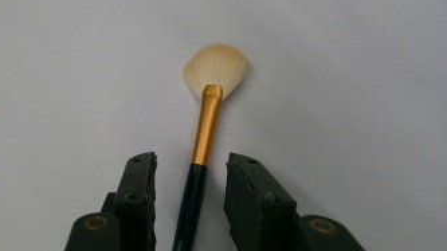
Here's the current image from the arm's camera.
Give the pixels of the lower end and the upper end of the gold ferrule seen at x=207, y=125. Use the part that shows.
x=199, y=164 and x=214, y=84
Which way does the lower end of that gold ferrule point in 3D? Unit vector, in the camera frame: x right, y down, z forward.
(-0.16, 0.93, -0.33)
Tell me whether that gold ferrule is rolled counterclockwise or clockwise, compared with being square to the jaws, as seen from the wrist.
CW.
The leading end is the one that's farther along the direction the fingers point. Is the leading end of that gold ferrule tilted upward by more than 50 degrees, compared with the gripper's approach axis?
Yes.
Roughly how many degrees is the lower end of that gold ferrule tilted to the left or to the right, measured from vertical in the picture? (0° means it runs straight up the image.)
Left by 11 degrees.
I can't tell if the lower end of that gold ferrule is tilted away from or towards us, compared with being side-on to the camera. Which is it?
Towards.
